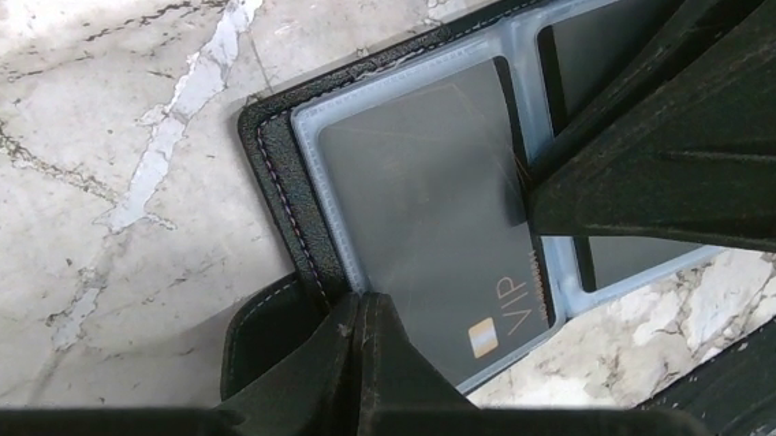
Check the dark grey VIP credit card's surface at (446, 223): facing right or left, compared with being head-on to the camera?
right
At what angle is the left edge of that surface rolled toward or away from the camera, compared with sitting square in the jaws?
27° toward
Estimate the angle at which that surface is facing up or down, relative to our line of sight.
14° down
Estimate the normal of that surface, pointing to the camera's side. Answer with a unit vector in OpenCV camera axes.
[0.45, 0.20, -0.87]
